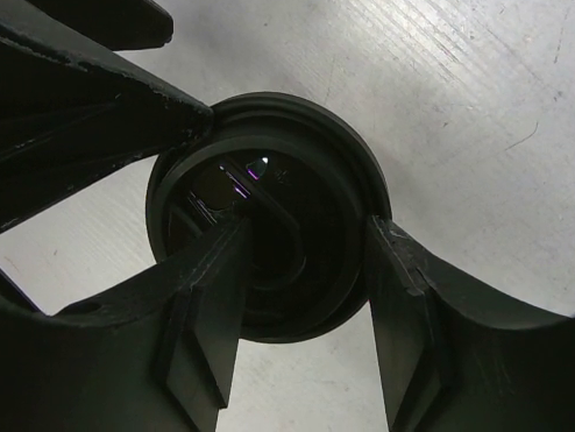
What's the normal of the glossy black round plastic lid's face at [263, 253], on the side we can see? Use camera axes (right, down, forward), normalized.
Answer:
x=-0.19, y=0.28, z=-0.94
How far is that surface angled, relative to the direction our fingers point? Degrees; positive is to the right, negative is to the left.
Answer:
-12
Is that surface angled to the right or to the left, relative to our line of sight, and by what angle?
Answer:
to the left by 15 degrees
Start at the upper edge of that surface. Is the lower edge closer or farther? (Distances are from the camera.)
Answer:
farther
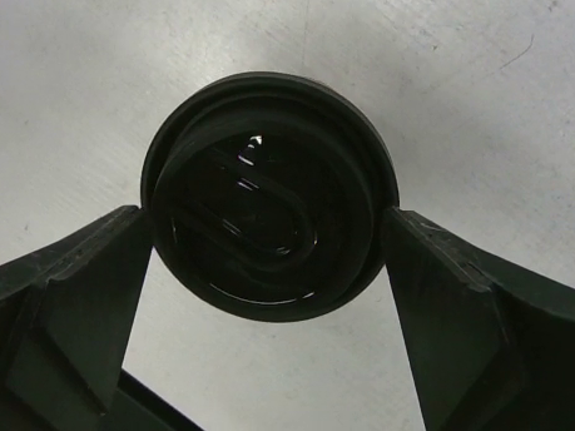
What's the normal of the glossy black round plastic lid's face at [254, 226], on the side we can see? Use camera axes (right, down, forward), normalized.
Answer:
x=-0.09, y=0.46, z=-0.88
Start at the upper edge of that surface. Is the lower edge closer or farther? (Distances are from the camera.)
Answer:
farther
